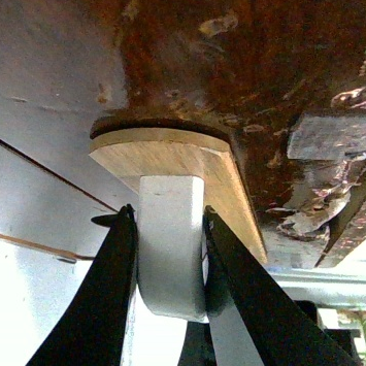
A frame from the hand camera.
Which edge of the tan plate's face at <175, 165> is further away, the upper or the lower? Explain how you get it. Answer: Normal (right, down, forward): (-0.03, 0.95, -0.31)
Result: the lower edge
